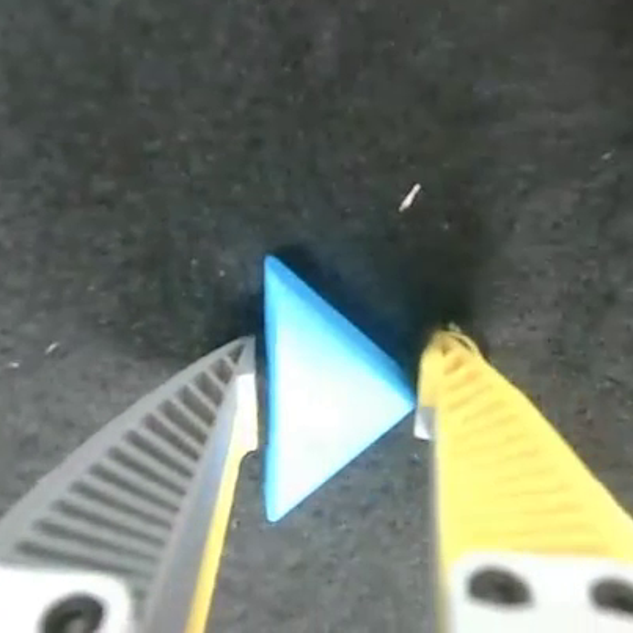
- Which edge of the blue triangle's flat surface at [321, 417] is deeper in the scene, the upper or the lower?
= The lower edge
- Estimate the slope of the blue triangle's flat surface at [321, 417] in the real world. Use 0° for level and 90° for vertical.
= 6°
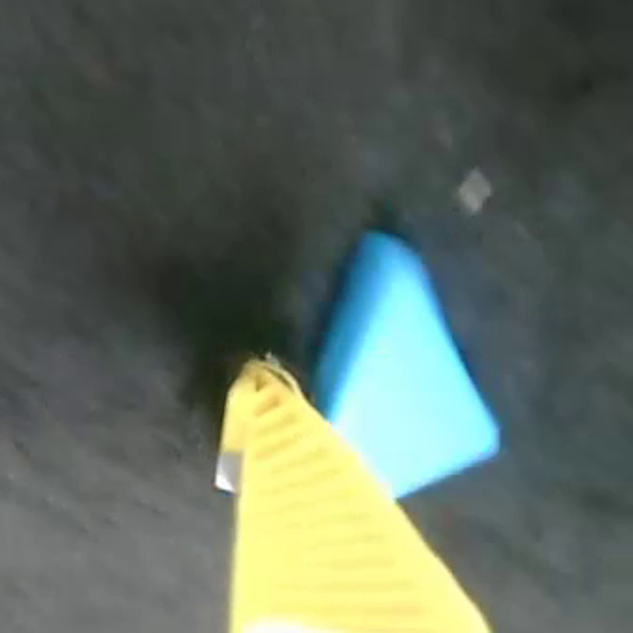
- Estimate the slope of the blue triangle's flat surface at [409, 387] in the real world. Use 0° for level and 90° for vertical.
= 2°
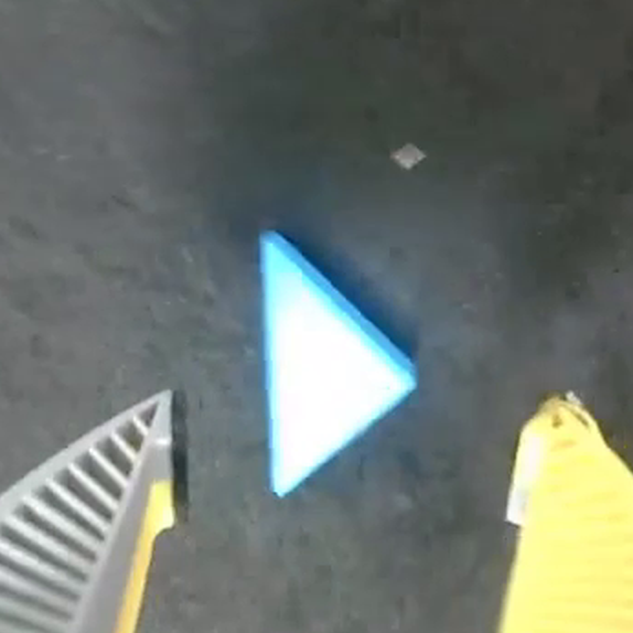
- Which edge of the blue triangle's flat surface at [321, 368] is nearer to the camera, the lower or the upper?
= The upper edge
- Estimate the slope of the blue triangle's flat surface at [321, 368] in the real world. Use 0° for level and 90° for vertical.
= 9°
